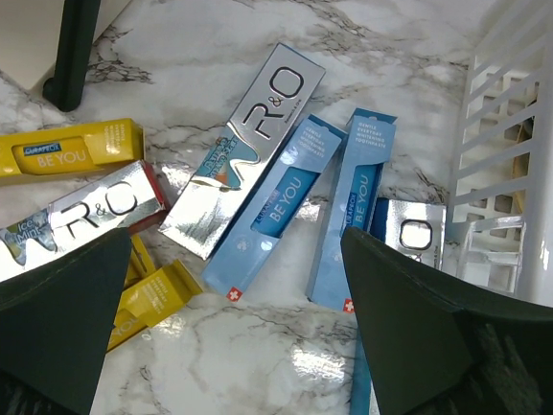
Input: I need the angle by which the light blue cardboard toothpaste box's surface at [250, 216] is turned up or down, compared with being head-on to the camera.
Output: up by 3°
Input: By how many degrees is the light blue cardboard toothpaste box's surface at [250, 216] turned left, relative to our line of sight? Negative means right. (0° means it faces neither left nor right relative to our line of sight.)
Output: 0
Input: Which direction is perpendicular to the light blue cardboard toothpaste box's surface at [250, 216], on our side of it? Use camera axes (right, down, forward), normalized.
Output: [0.07, -0.07, -1.00]
